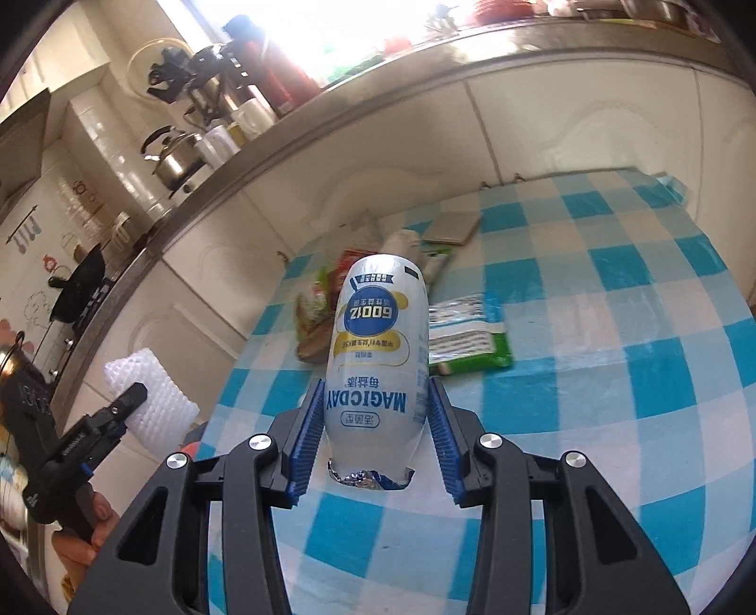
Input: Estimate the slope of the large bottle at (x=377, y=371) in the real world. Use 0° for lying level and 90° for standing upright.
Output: 22°
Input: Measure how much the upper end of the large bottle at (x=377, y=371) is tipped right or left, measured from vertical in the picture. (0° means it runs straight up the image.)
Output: right by 4°
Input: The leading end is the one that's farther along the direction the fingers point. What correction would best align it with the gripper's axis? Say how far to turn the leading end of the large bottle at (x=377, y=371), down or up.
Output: turn it down by 57°
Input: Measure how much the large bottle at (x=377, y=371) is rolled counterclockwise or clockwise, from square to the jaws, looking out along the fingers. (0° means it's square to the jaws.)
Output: clockwise by 5°
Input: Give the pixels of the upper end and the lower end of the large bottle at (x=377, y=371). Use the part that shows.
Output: (x=385, y=254) and (x=368, y=487)
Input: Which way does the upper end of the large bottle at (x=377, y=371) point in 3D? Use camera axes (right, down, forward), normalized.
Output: [0.07, -0.94, 0.33]
